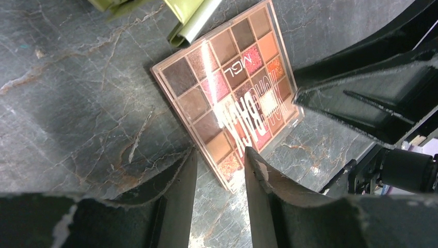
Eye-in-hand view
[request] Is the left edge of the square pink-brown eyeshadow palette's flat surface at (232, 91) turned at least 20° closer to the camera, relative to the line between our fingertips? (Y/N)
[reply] Y
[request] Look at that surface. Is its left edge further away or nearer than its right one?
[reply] nearer
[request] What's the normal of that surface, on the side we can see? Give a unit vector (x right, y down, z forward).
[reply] [0.57, 0.16, -0.80]
